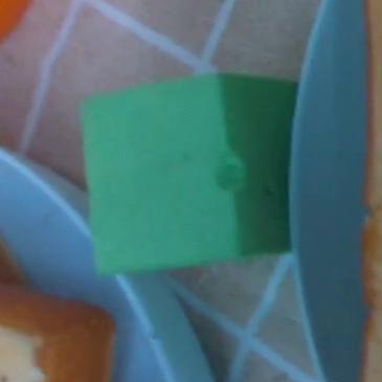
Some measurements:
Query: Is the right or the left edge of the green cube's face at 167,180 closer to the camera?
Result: Right
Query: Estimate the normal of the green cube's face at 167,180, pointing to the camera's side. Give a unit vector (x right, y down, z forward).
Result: [-0.68, 0.07, -0.73]
